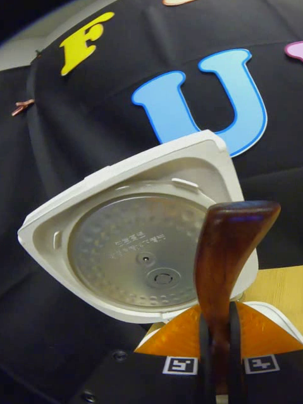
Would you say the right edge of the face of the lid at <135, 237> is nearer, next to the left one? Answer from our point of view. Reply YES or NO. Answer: YES
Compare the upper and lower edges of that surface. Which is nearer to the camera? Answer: the upper edge
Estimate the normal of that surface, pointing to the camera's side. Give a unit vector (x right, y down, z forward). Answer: [-0.08, 0.37, -0.93]
